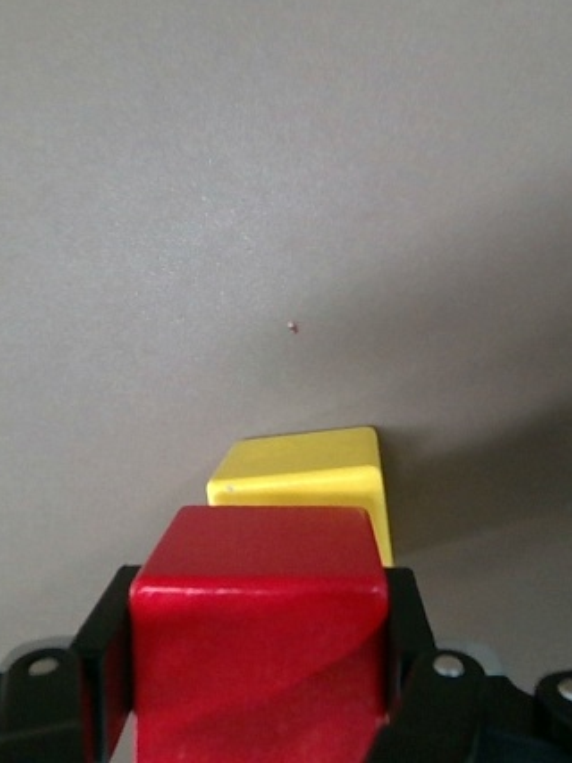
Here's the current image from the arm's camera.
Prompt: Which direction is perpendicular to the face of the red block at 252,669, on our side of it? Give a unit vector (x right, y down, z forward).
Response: x=-0.03, y=0.16, z=-0.99

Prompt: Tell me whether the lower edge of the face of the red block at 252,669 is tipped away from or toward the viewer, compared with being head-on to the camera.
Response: away

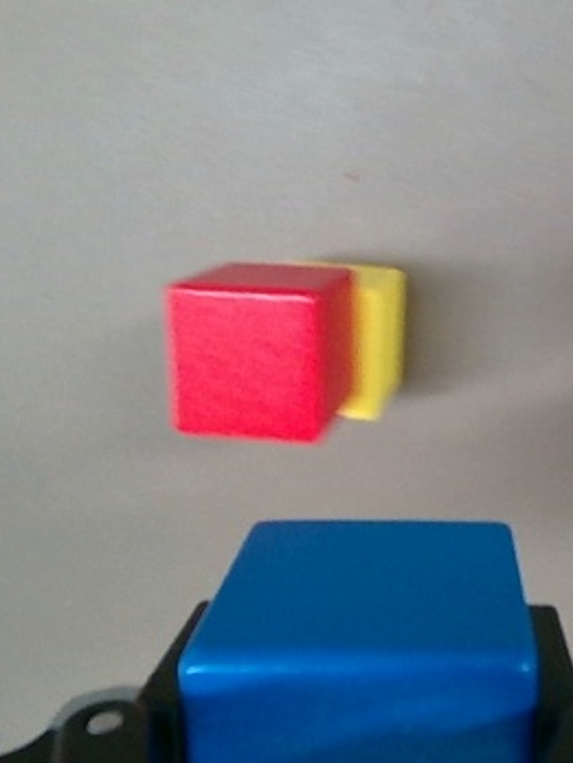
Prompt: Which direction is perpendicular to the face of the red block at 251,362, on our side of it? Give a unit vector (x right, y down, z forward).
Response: x=-0.32, y=0.31, z=-0.90

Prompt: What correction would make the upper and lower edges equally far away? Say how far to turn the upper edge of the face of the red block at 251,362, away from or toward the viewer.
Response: turn it away from the viewer by 18 deg

